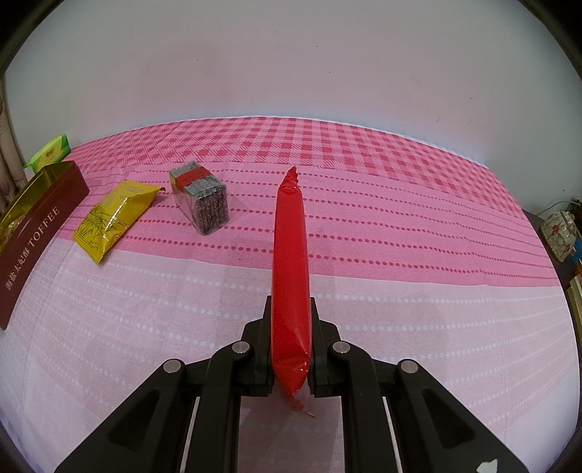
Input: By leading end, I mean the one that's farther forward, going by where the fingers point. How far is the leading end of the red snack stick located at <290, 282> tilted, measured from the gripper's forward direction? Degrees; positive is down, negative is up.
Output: -46
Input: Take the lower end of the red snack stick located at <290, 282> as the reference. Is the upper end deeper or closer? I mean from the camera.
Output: deeper
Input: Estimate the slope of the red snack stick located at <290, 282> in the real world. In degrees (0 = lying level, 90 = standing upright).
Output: 10°
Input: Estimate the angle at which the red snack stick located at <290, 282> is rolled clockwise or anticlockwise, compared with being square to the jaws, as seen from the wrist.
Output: 1° anticlockwise
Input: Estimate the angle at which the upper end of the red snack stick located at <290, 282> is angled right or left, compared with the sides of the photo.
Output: 1° left
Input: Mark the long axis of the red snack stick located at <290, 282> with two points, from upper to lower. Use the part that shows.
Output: <288, 166> and <292, 397>
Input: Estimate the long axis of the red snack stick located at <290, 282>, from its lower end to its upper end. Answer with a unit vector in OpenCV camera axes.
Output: x=-0.02, y=-0.85, z=0.53
